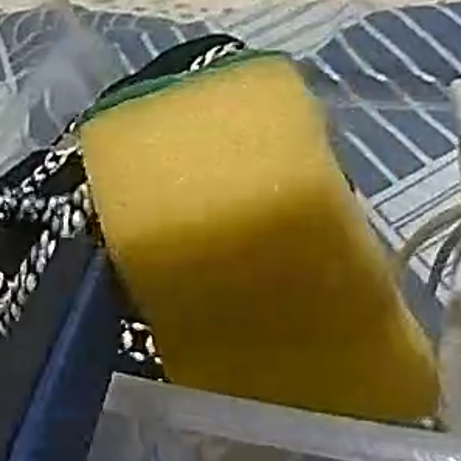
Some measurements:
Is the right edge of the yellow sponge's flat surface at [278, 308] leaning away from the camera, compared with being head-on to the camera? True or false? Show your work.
Normal (right, down, forward): x=0.10, y=0.59, z=-0.80
Result: True
